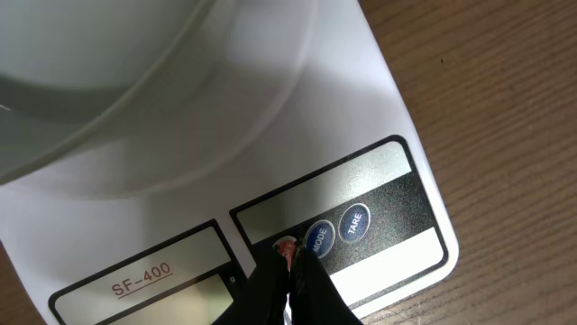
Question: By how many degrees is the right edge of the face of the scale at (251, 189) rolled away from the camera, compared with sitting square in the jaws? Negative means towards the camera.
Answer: 3

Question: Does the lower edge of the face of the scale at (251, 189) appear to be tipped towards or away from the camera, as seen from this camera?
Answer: Away

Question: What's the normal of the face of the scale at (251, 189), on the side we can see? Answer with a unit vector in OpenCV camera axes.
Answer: x=0.05, y=0.12, z=-0.99

